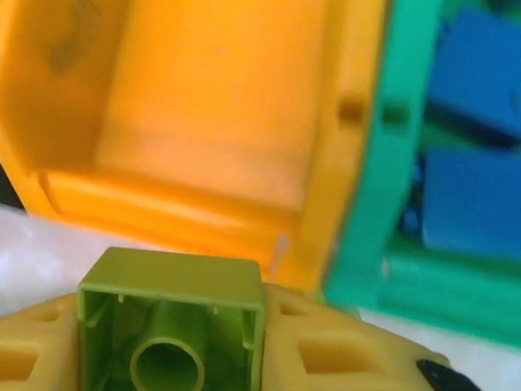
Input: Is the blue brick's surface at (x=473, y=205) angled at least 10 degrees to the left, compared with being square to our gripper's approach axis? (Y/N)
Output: Y
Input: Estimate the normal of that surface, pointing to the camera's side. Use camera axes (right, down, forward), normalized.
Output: x=-0.09, y=0.00, z=-1.00
